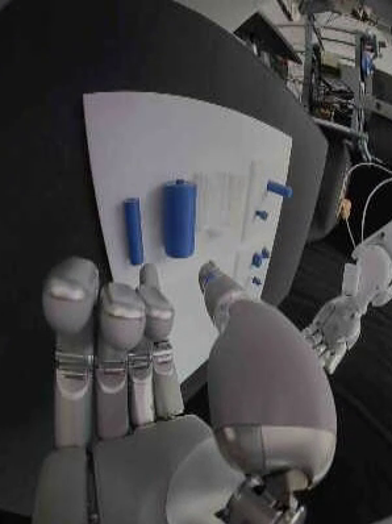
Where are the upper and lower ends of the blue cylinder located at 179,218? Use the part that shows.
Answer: 180,179 and 178,257
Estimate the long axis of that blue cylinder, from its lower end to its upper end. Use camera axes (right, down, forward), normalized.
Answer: (0.07, -0.92, -0.38)
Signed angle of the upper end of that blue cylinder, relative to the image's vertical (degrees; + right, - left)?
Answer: 1
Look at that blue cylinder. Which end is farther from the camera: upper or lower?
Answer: Lower
